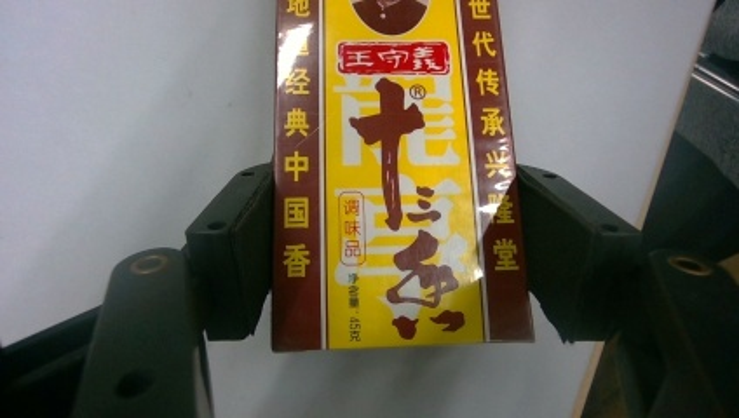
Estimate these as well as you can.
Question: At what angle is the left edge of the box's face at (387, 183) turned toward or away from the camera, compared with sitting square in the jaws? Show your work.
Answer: Normal (right, down, forward): [0.06, -0.21, -0.98]
Line between the fingertips: [1.00, 0.00, 0.00]
Result: toward by 3 deg

